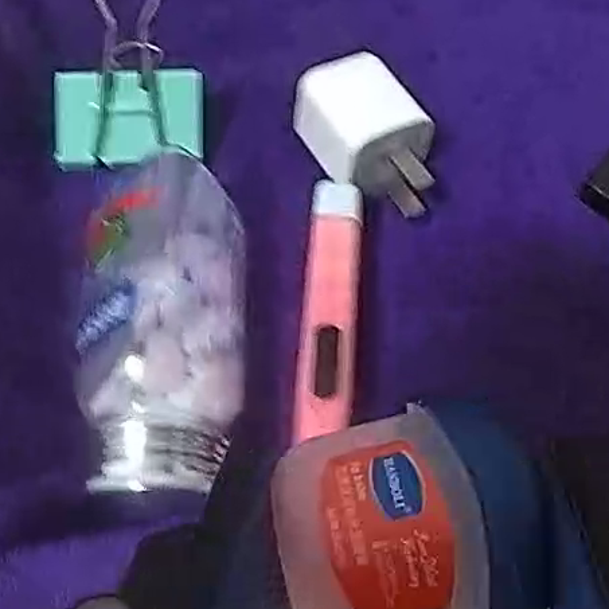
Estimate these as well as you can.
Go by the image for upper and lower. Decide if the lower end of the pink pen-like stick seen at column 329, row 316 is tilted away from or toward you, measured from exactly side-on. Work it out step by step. Ends: lower column 319, row 449; upper column 340, row 184
Axis, upper to lower (right, down, forward): (-0.09, 0.85, -0.53)
Result: toward
